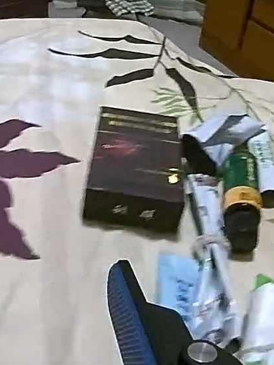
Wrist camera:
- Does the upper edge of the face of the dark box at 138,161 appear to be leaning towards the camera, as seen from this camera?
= no
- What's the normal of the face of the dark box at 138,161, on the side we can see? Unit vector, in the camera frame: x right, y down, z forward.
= [0.17, -0.75, -0.64]
